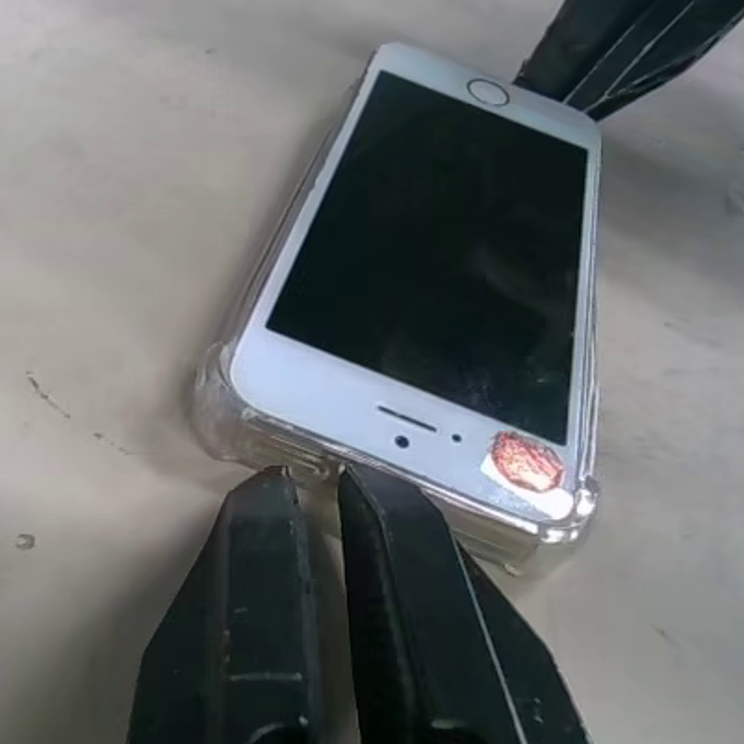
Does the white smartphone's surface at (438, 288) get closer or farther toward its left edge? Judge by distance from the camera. Closer.
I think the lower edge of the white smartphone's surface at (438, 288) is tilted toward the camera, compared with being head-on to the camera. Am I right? Yes.
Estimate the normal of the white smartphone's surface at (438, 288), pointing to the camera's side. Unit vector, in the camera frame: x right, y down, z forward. x=0.31, y=-0.61, z=-0.73
